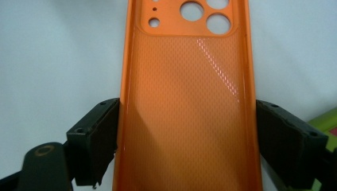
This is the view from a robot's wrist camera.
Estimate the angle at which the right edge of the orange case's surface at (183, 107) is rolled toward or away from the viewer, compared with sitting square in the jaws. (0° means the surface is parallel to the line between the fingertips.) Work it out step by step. Normal (right, down, forward): x=-0.02, y=-0.20, z=-0.98
Line between the fingertips: x=1.00, y=0.01, z=0.01
Result: Toward by 2°
